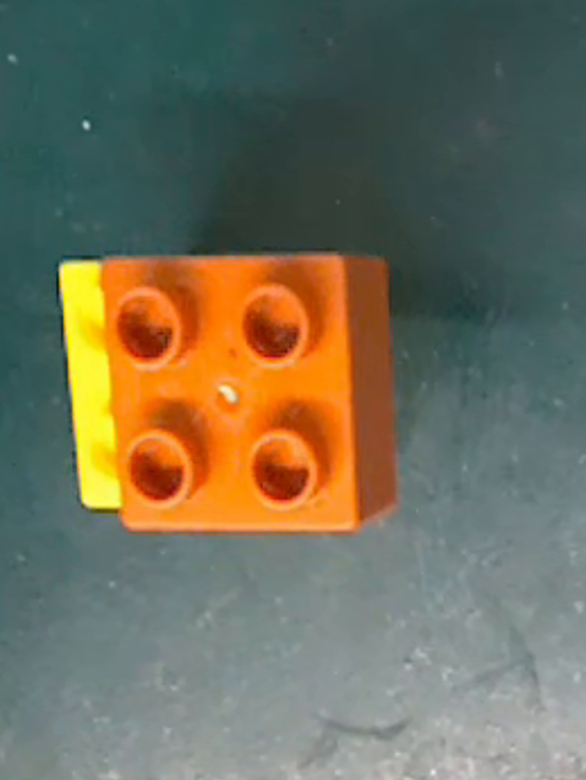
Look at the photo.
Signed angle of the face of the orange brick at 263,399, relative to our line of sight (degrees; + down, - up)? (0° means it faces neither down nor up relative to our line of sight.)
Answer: 3
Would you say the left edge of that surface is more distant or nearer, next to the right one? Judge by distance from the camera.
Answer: More distant
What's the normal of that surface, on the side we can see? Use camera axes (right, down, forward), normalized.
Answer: [-0.27, 0.05, -0.96]
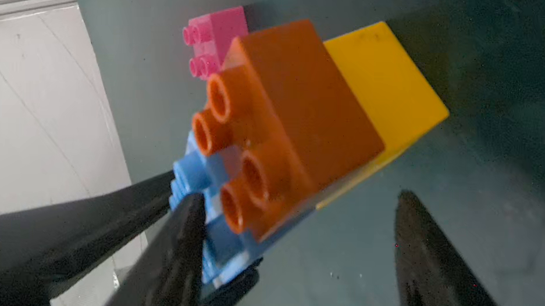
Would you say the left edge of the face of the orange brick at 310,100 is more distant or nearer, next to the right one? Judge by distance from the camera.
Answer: Nearer
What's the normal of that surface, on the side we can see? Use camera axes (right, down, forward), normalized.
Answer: [0.31, -0.35, -0.89]
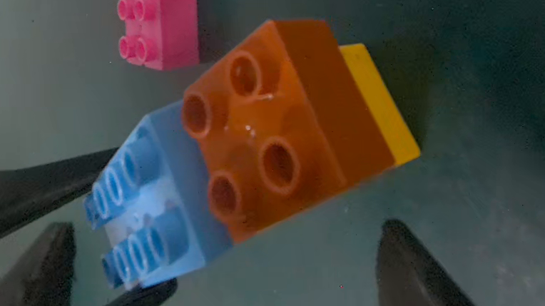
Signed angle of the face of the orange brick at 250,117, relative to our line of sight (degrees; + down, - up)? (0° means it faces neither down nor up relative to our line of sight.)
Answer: 4
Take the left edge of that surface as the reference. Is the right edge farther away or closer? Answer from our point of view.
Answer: Closer
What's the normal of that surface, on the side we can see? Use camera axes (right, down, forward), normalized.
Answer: [-0.62, 0.10, -0.77]
